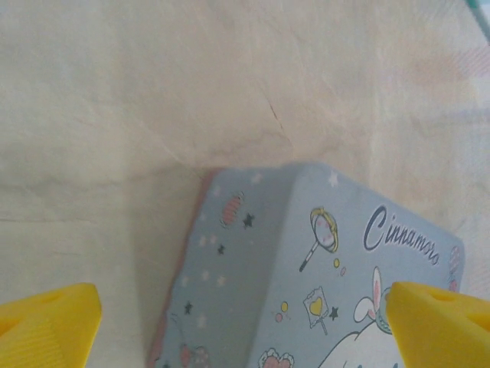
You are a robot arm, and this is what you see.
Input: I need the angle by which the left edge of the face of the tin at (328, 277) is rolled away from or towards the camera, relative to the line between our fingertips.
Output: Towards the camera by 34 degrees.
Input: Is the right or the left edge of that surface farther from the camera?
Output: The right edge.
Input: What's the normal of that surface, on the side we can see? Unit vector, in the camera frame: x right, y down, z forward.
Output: (0.57, 0.06, -0.82)
